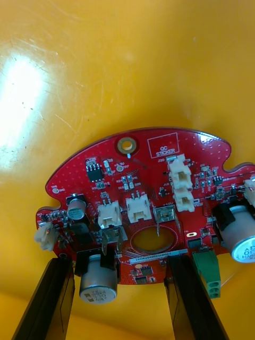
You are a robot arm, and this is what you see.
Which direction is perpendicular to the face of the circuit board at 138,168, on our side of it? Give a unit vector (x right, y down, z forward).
(0.09, 0.57, -0.82)
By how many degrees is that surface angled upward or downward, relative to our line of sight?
downward by 34 deg
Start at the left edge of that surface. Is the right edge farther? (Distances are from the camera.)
yep
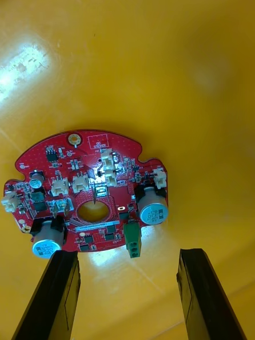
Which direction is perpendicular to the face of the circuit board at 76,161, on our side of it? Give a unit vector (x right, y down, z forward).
(0.11, 0.52, -0.85)
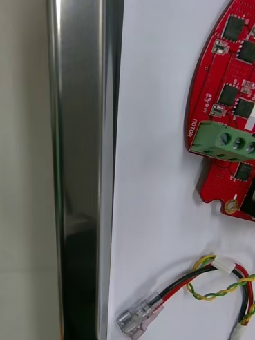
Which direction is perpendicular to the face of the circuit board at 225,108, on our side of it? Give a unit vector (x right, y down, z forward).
(0.22, 0.19, -0.96)
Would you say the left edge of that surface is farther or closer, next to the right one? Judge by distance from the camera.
closer
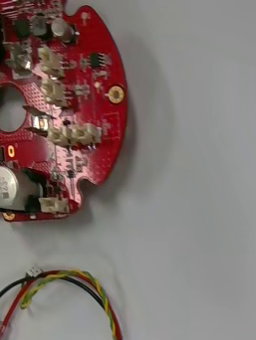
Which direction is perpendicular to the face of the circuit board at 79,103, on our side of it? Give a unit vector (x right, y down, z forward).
(-0.43, -0.16, -0.89)
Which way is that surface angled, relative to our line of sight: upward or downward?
upward
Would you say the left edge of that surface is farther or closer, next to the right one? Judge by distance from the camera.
farther
